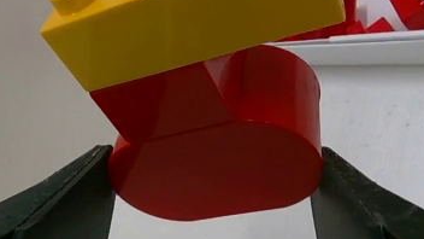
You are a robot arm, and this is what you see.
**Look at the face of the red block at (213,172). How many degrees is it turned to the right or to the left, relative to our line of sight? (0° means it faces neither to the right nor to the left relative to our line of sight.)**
8 degrees left

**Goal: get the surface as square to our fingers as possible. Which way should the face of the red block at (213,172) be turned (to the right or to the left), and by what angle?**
turn it 4 degrees right

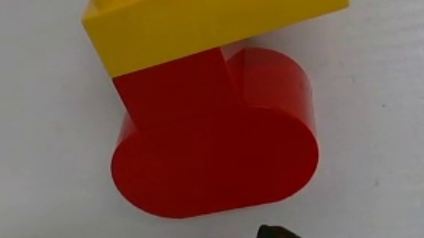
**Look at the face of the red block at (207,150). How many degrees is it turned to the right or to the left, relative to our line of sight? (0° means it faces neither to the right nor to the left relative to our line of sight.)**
5 degrees left

